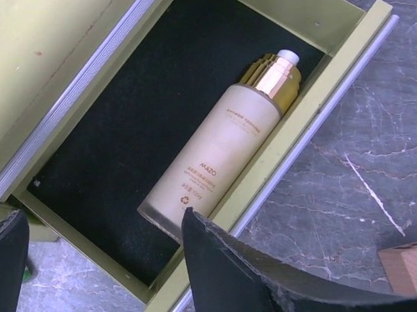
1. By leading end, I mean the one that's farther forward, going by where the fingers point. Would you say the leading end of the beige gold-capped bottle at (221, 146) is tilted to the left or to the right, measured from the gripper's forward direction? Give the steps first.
Ends: upper (296, 54); lower (155, 226)
Axis, lower to upper (right, down, forward): [0.61, -0.76, 0.23]
Fingers: [-0.17, -0.74, 0.65]
Result: To the right
